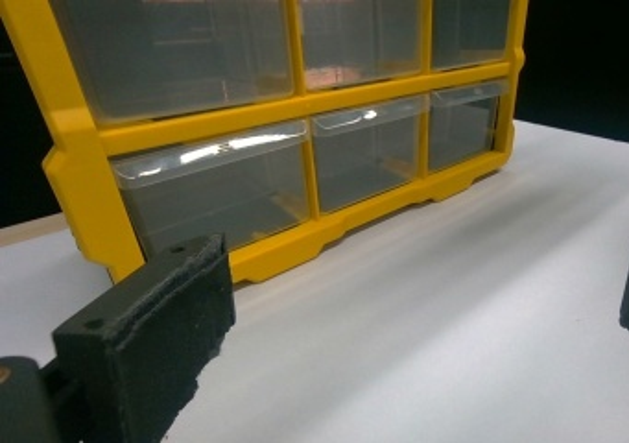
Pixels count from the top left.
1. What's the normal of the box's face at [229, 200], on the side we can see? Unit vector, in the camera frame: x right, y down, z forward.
x=0.50, y=0.41, z=-0.76
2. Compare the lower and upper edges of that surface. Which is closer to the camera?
the upper edge
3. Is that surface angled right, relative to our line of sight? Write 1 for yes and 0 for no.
1
